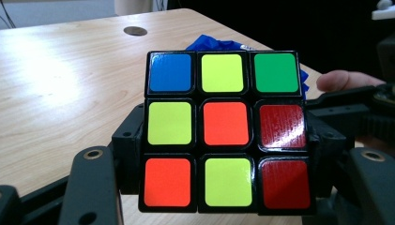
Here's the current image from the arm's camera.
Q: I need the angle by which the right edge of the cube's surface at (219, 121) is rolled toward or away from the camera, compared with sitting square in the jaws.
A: toward by 2 degrees
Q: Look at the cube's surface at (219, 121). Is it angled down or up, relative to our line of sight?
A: up
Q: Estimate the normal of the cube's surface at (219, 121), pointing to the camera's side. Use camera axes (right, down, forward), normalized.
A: x=-0.03, y=-0.19, z=-0.98
